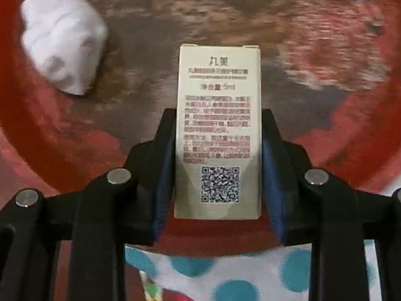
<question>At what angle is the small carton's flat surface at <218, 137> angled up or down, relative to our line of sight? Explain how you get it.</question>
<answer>Normal (right, down, forward): x=-0.02, y=0.01, z=-1.00
Result: 2 deg up</answer>
